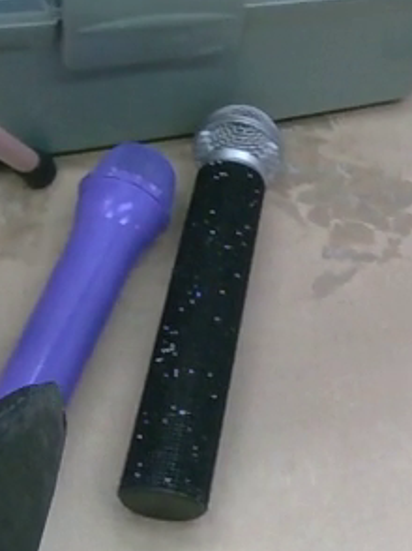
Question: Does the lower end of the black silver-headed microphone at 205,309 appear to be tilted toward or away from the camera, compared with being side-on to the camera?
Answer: toward

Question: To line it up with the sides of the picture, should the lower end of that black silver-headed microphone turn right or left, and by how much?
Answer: turn it right by 13°

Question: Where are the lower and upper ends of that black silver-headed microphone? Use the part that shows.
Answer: 158,518 and 250,107

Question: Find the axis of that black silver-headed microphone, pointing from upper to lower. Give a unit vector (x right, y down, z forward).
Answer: (-0.19, 0.81, -0.55)

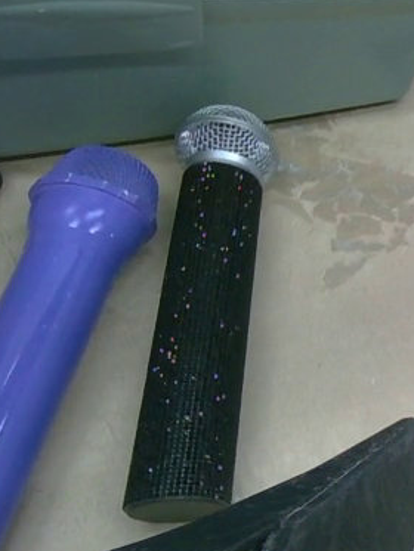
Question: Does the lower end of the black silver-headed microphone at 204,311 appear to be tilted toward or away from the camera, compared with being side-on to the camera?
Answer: toward

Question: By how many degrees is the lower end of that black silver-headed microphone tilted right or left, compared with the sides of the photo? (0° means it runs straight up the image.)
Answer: left by 7°

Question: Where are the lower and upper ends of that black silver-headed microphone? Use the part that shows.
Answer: 179,521 and 229,105

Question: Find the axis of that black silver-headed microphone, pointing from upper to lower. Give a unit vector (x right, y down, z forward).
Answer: (-0.10, 0.84, -0.53)

